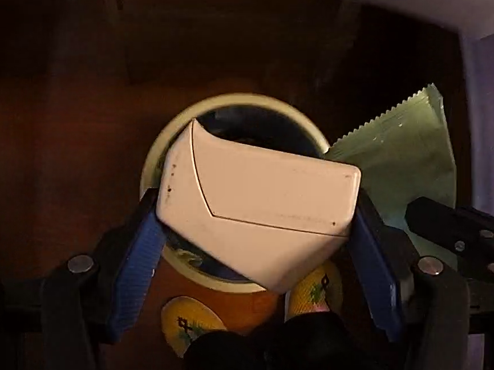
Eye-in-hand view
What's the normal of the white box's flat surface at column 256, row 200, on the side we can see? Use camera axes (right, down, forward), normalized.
x=0.02, y=0.12, z=-0.99
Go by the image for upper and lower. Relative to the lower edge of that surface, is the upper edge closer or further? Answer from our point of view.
closer
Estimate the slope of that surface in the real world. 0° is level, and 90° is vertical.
9 degrees
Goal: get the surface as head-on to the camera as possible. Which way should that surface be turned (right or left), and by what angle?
turn it 2 degrees left
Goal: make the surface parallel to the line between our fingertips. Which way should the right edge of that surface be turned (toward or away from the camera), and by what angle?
turn it 1 degree toward the camera
